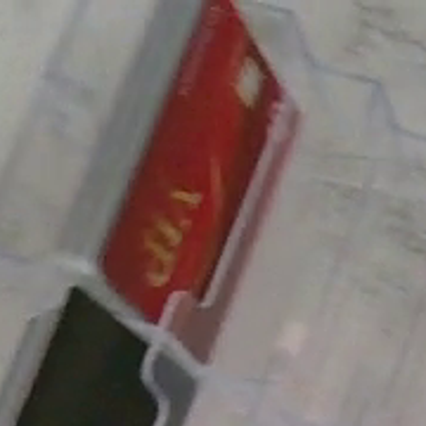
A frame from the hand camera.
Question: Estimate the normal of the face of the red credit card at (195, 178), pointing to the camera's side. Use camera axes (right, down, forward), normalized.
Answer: [0.80, 0.00, -0.60]

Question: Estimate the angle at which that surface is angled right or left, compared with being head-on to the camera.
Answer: 52 degrees right.

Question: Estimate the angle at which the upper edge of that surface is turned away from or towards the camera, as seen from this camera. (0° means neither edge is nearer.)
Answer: 2 degrees away from the camera.

